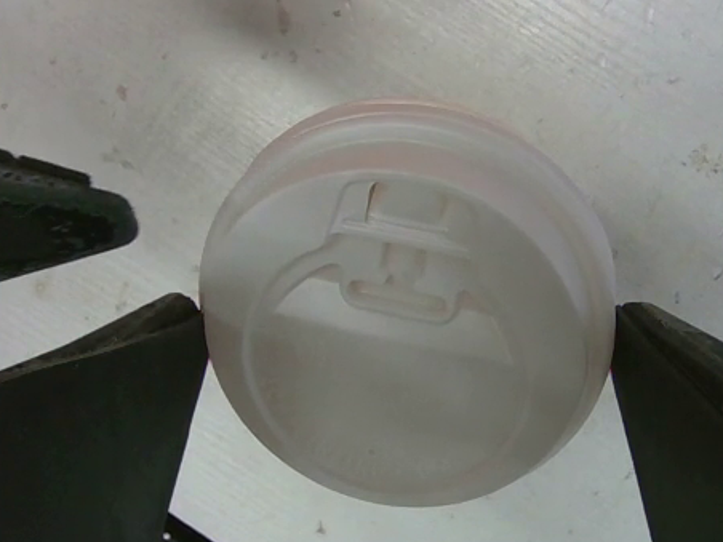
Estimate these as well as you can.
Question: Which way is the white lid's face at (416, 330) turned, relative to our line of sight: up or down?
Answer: down

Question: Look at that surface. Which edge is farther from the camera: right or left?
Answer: left

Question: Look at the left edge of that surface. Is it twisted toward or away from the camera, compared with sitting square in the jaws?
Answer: away

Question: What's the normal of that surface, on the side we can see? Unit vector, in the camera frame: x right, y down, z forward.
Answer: x=-0.21, y=0.37, z=-0.90

